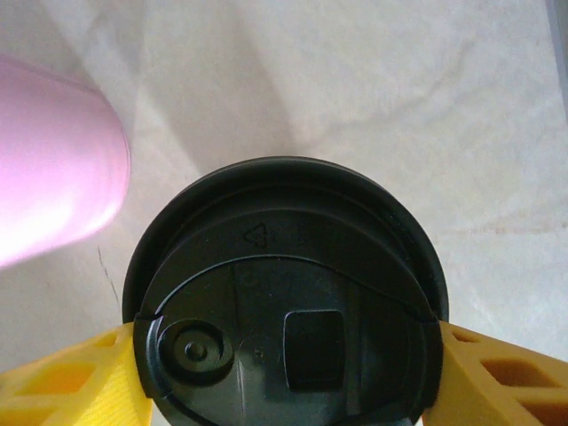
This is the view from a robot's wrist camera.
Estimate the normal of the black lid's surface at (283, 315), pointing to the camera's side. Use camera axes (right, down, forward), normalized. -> x=-0.04, y=0.13, z=-0.99
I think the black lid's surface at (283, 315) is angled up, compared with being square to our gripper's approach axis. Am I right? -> Yes.
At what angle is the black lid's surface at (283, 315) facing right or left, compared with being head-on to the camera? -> 2 degrees left.
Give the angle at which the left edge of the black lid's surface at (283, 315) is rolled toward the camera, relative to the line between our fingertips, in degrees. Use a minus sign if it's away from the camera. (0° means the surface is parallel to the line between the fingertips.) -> -2
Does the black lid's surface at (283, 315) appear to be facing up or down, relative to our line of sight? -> Down.
